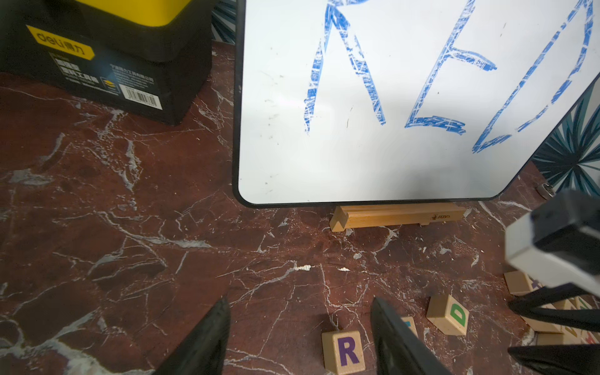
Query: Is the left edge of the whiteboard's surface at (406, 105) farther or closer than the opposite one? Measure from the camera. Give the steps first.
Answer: Normal (right, down, forward): x=0.28, y=0.58, z=-0.77
Result: closer
